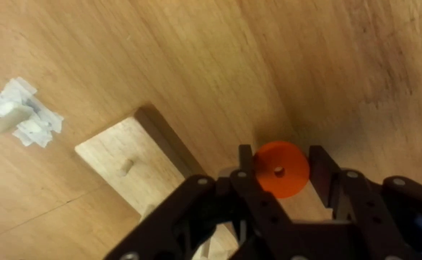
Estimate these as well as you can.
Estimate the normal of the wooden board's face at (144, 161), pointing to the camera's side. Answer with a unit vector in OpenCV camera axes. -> [-0.14, 0.50, -0.86]
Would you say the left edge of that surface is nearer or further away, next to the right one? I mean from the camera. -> further away
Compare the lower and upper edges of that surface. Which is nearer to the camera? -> upper
